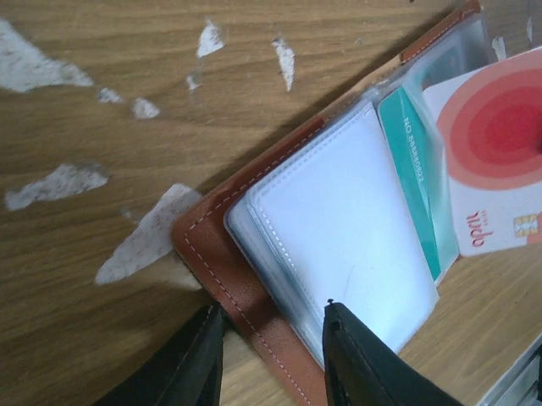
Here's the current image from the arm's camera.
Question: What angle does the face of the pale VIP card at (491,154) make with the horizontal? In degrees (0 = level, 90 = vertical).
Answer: 52 degrees

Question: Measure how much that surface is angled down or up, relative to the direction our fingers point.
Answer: Down by 8 degrees

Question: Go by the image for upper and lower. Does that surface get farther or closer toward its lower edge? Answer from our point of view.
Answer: Farther

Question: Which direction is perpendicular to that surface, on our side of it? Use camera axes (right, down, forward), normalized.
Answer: (-0.22, 0.54, -0.81)

